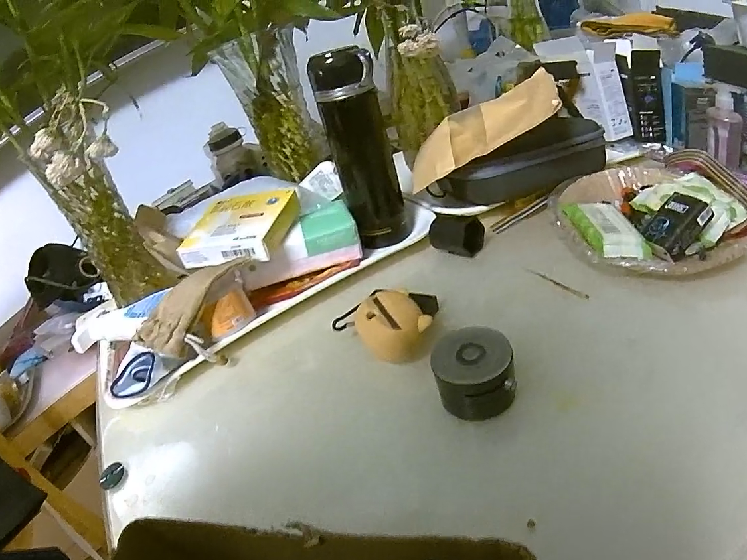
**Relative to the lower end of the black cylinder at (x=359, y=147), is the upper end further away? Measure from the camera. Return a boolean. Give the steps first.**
Ends: upper (x=335, y=49); lower (x=384, y=247)
Axis, lower to upper (right, down, forward): [-0.22, -0.84, -0.50]
Result: false

